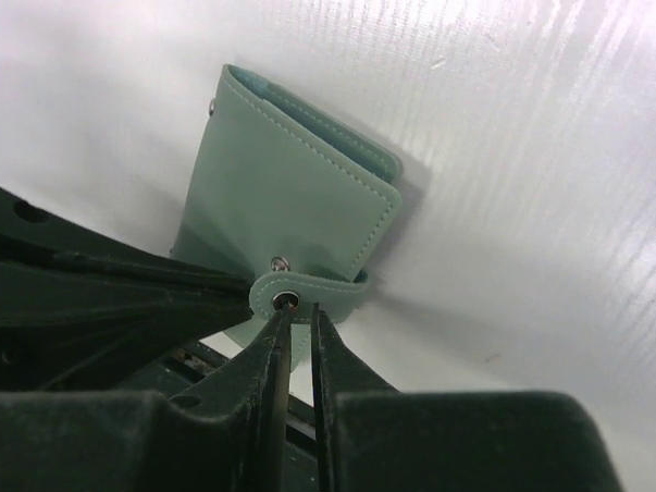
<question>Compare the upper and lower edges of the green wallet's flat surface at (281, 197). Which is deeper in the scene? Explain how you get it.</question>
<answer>Normal (right, down, forward): (-0.46, 0.30, -0.84)
Result: lower</answer>
